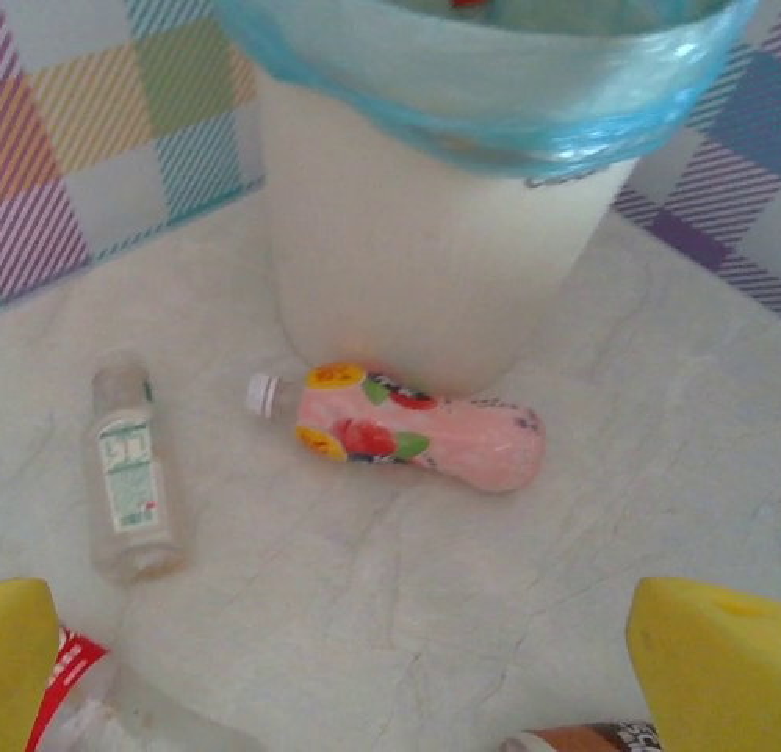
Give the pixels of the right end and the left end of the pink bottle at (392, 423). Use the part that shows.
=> (541, 459) and (248, 389)
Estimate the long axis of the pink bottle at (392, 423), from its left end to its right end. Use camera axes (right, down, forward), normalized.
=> x=0.97, y=0.23, z=0.02
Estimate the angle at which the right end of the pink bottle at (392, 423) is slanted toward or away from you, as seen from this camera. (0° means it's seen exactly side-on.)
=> away from me by 3°
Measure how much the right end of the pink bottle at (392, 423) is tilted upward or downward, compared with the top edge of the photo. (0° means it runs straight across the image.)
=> downward by 14°
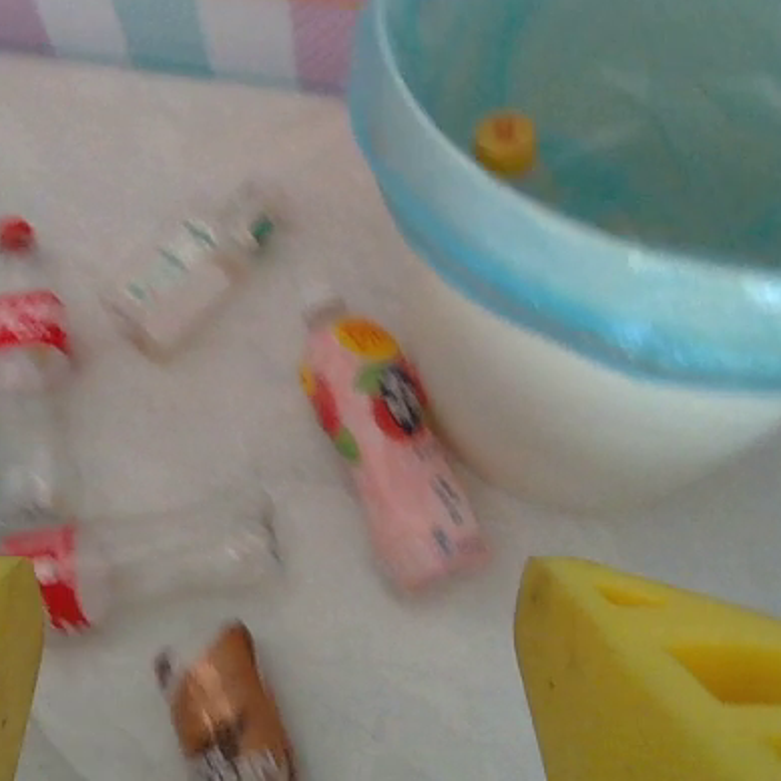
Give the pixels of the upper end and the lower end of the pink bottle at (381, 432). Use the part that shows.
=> (320, 296) and (446, 578)
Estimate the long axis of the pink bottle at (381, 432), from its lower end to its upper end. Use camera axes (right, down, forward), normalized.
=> x=-0.39, y=-0.85, z=0.35
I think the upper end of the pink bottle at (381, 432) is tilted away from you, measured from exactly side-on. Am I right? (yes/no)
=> yes
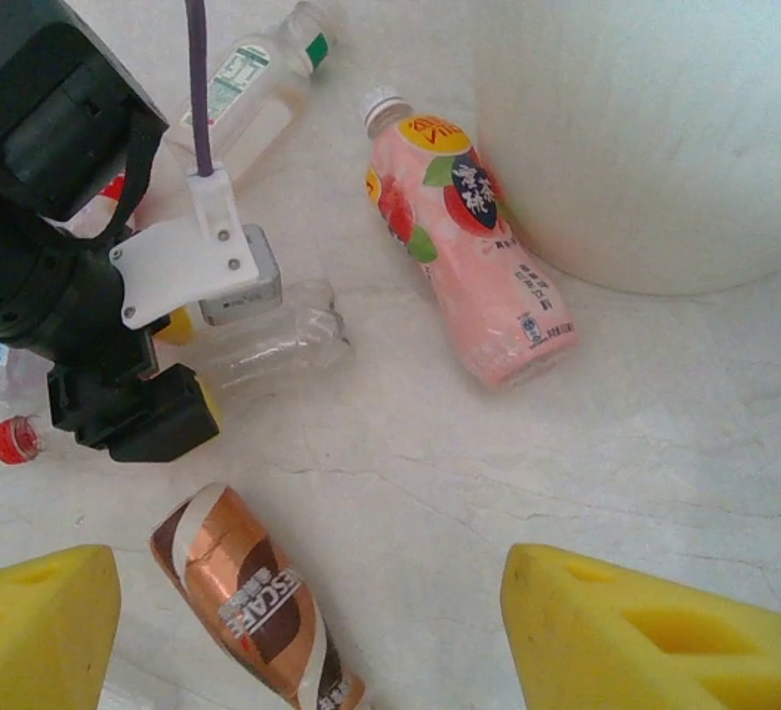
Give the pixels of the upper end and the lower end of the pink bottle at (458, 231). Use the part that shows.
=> (375, 92) and (537, 368)
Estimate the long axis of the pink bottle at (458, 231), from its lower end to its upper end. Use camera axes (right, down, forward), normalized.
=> x=-0.42, y=-0.86, z=0.27
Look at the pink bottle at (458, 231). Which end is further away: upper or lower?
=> the upper end
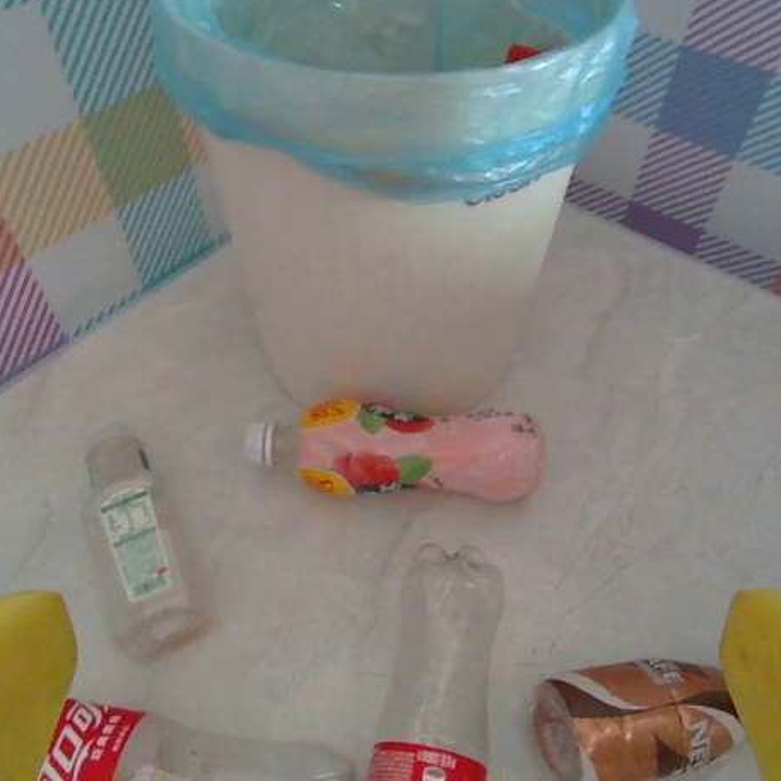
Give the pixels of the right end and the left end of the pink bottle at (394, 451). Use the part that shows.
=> (544, 460) and (246, 443)
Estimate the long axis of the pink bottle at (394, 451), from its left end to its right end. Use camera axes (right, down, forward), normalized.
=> x=1.00, y=0.06, z=0.00
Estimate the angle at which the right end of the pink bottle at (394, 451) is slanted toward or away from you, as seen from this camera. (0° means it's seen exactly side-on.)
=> away from me by 1°
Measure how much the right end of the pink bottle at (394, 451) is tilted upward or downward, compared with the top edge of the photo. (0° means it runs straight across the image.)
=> downward by 3°
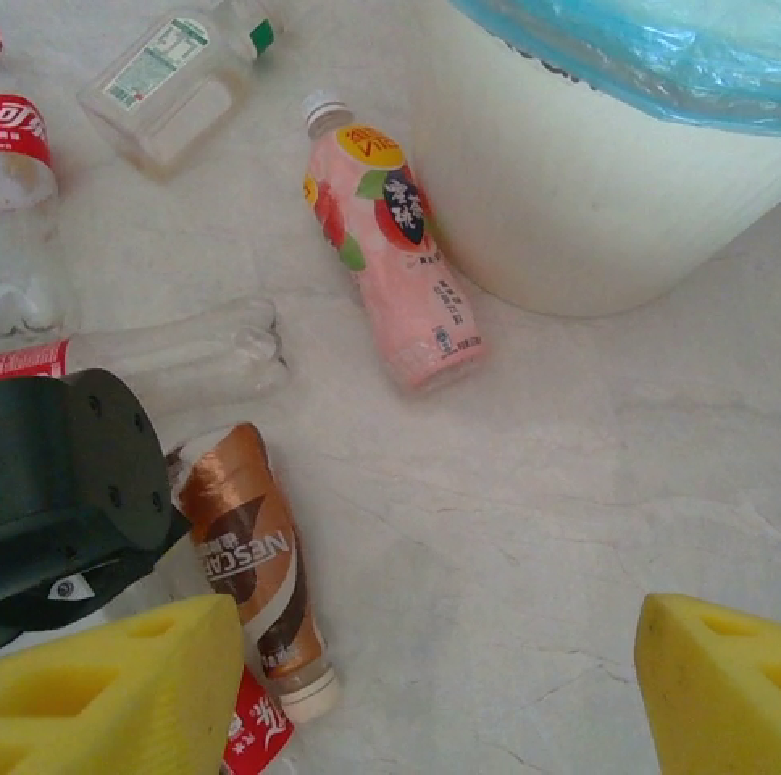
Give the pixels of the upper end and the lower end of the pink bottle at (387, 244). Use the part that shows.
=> (317, 92) and (450, 381)
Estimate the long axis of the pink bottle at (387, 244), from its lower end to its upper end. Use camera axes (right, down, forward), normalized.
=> x=-0.39, y=-0.90, z=0.20
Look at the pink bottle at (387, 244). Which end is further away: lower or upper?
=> the upper end
